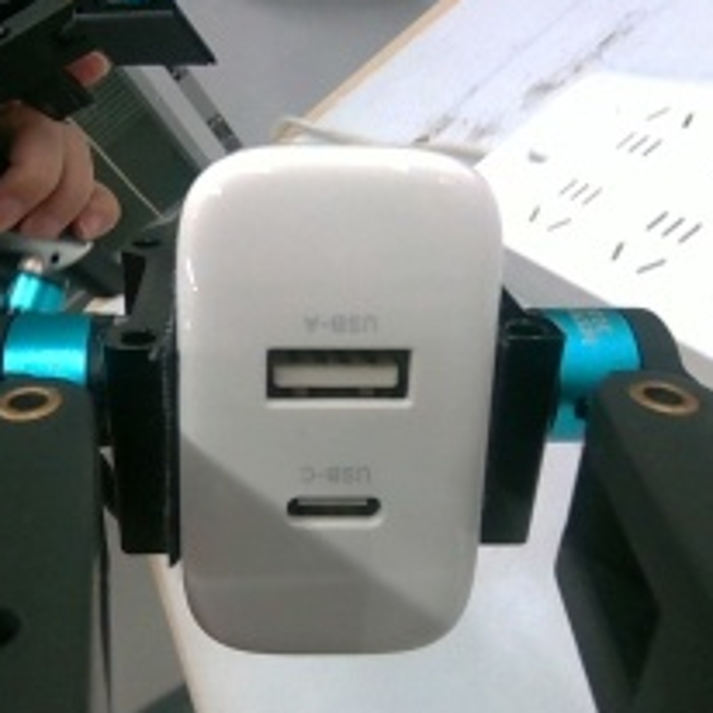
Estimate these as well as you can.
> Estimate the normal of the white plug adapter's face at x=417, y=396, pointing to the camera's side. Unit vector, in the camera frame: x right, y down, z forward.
(0.08, 0.26, -0.96)
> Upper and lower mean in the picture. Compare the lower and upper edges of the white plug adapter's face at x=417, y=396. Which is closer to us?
upper
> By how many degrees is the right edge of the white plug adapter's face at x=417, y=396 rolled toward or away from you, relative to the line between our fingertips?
toward by 4°
